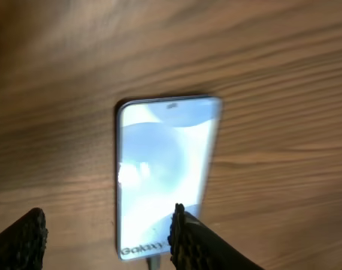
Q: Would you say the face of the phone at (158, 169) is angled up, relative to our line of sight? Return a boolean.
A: False
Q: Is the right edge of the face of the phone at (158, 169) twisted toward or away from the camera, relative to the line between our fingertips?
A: Away
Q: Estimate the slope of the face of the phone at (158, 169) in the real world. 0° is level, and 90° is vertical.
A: 1°
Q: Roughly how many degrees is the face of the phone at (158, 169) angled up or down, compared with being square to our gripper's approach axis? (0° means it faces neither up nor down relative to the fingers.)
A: 0°
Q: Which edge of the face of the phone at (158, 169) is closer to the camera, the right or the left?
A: Left
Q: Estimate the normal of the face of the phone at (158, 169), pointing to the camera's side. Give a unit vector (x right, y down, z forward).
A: [0.41, 0.43, -0.80]
